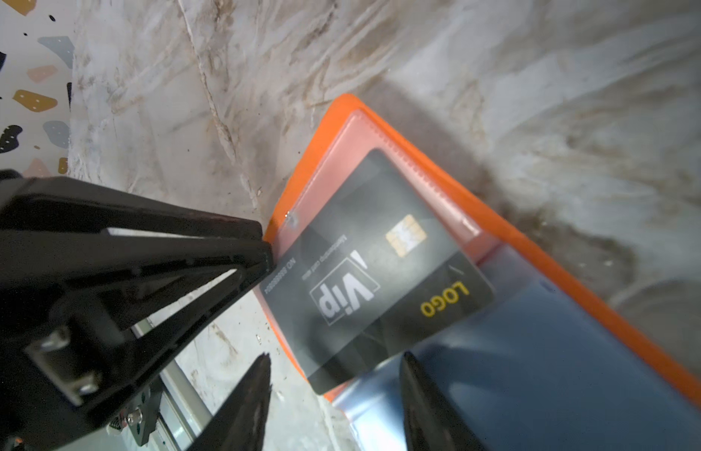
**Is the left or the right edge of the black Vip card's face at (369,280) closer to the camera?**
Right

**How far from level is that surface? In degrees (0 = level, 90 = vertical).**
5 degrees

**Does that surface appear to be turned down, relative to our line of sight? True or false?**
True

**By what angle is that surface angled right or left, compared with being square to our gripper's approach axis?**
Left by 36 degrees

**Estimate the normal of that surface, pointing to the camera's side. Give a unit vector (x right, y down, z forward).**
x=-0.52, y=0.12, z=-0.85

